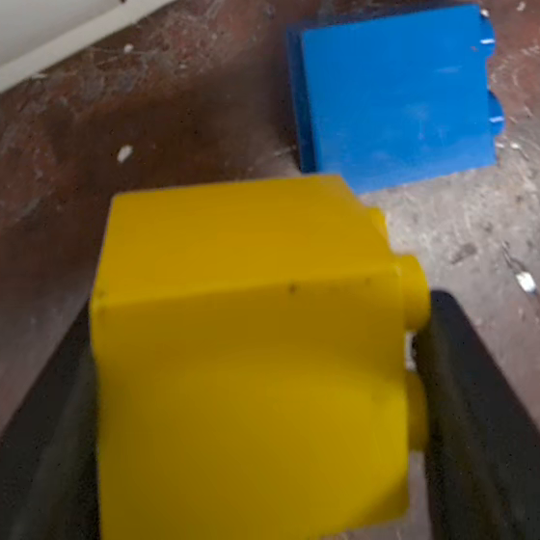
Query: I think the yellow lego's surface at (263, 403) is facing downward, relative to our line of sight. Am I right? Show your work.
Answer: Normal (right, down, forward): [0.14, 0.43, -0.89]
Result: yes
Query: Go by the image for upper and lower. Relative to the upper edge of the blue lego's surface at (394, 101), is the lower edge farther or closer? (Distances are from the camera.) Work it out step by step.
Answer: Normal (right, down, forward): [0.20, 0.38, -0.90]
Result: farther
